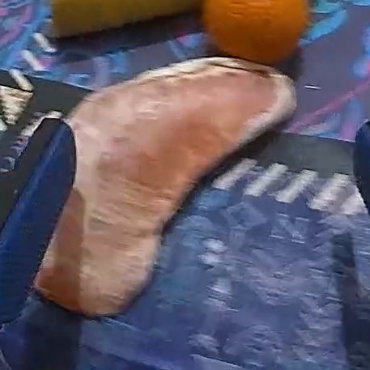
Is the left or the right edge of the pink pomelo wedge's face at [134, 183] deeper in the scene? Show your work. Normal (right, down, forward): (0.27, -0.09, -0.96)
Result: Right.
